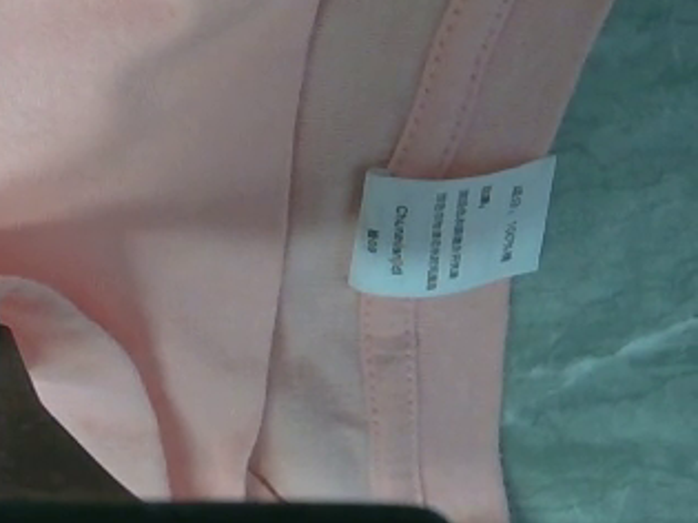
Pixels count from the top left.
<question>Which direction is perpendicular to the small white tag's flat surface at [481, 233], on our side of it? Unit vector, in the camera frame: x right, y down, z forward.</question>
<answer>(0.45, 0.45, -0.77)</answer>
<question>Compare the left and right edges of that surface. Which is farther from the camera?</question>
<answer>Right</answer>
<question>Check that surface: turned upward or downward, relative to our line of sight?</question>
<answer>Down</answer>
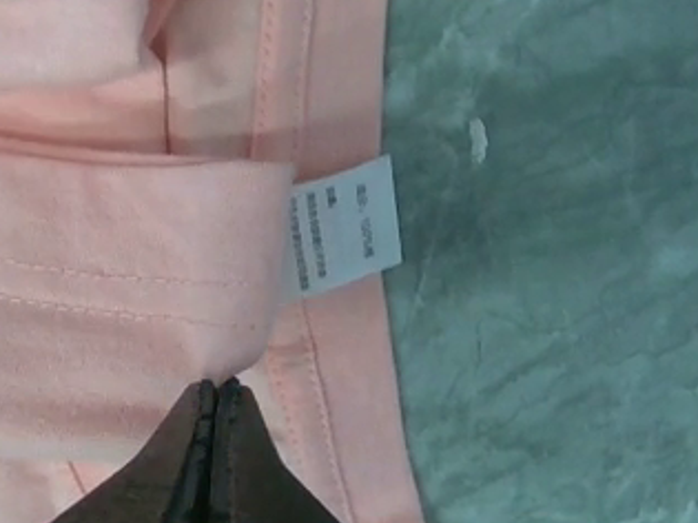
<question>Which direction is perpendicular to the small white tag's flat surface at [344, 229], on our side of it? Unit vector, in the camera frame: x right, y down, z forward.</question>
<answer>(0.42, 0.32, -0.85)</answer>
